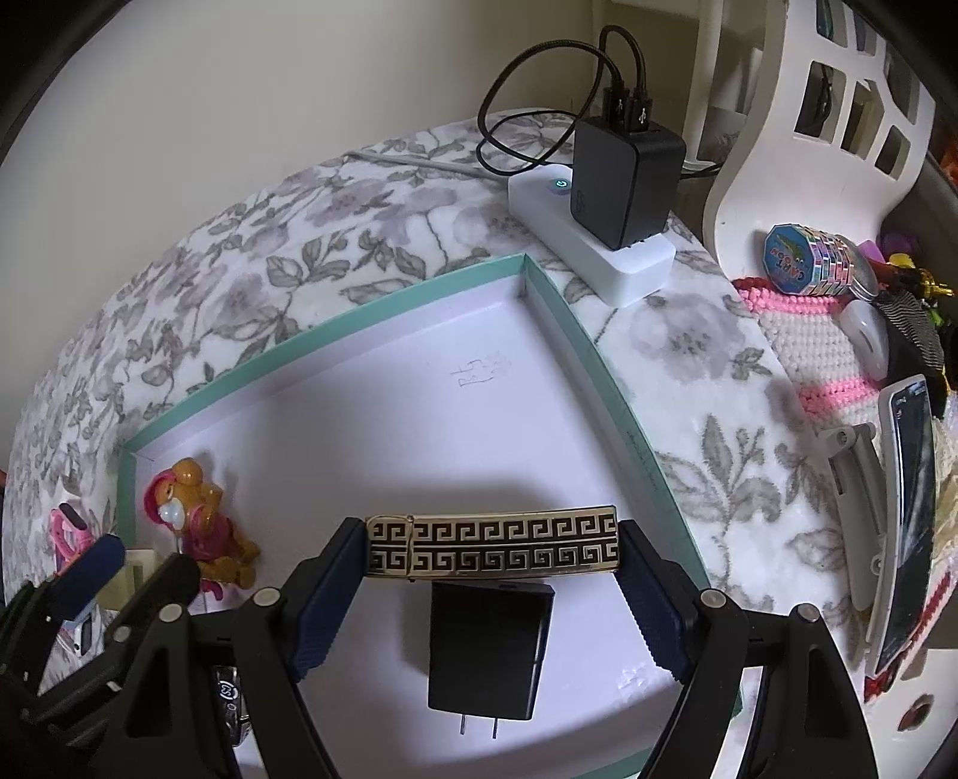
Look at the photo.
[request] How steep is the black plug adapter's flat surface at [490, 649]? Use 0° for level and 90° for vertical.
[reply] 5°
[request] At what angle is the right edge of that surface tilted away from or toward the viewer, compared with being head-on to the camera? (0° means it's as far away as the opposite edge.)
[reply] toward by 4°
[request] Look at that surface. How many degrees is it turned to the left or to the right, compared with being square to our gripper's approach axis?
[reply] left by 6°
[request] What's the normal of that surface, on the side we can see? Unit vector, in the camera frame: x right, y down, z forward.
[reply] x=-0.10, y=-0.38, z=-0.92
